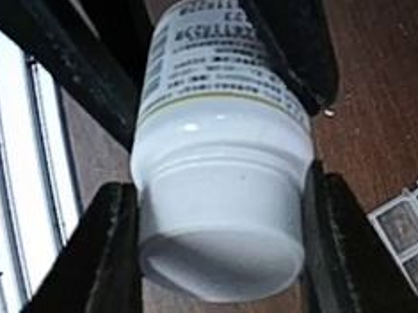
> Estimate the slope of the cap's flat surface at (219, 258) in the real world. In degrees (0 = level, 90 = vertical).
52 degrees.
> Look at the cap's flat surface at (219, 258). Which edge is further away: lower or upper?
The lower edge.
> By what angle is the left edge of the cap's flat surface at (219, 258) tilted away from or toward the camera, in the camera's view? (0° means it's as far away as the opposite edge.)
Away from the camera by 1 degree.
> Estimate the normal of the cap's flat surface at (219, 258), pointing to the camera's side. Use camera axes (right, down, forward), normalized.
(-0.02, 0.76, -0.66)
